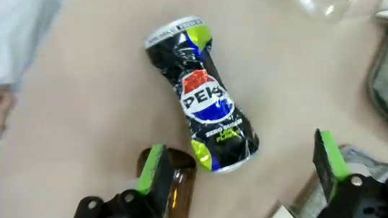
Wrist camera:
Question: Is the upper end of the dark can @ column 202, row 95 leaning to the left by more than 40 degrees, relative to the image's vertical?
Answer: no

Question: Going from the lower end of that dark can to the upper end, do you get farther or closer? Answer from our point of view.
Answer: closer

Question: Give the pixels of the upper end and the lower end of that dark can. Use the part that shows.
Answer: column 172, row 22 and column 234, row 168

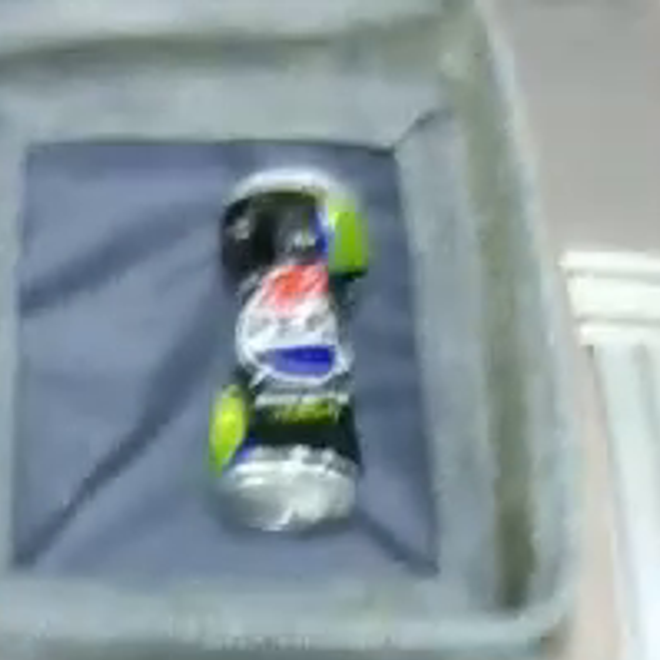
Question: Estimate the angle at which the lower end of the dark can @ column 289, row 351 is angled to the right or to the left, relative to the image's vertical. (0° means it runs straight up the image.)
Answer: 1 degree to the left

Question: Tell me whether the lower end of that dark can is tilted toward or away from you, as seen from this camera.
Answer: toward me

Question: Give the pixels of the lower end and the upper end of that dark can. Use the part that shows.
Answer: column 285, row 531 and column 290, row 170

